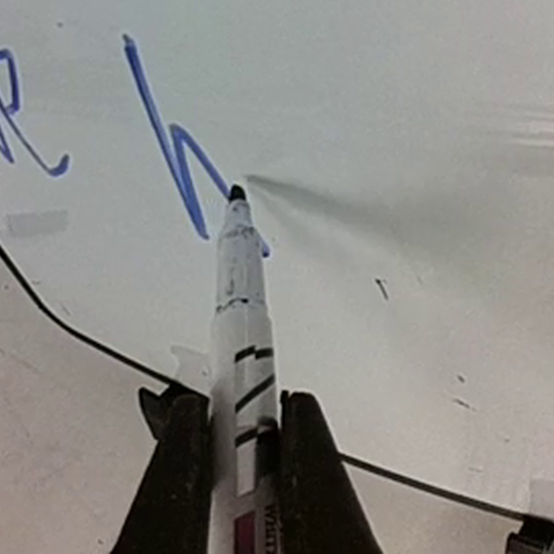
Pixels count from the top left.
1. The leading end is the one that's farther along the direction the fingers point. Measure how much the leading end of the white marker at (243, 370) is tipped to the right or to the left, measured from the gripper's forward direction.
1° left
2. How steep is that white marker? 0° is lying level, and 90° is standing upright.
26°
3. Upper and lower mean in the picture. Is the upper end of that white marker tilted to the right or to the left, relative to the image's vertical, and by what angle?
1° left
